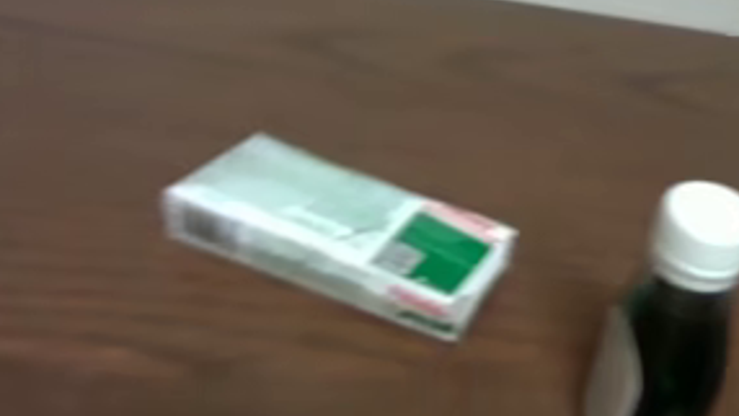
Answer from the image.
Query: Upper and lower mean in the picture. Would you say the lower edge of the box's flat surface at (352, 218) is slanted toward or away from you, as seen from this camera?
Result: toward
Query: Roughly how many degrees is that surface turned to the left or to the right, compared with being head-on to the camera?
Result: 1 degree left
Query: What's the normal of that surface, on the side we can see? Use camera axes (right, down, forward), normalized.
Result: [0.00, -0.75, -0.67]
